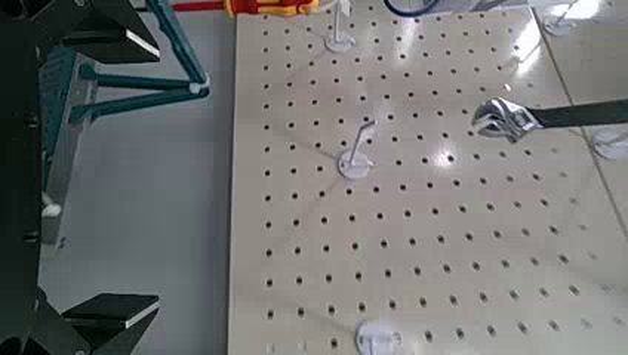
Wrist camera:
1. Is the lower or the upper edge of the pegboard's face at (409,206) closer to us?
The lower edge
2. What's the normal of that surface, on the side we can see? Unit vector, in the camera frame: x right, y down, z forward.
[-0.04, -0.36, -0.93]
